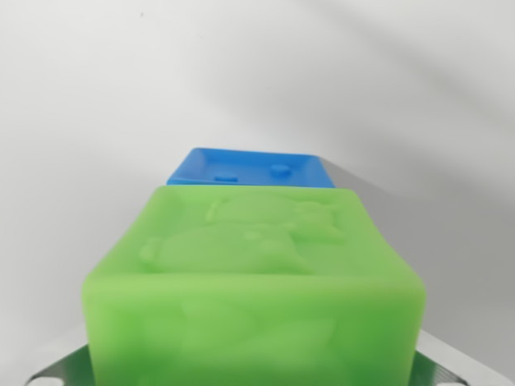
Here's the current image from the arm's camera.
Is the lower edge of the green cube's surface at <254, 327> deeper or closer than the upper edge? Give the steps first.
Normal (right, down, forward): x=0.02, y=0.39, z=-0.92
Result: deeper
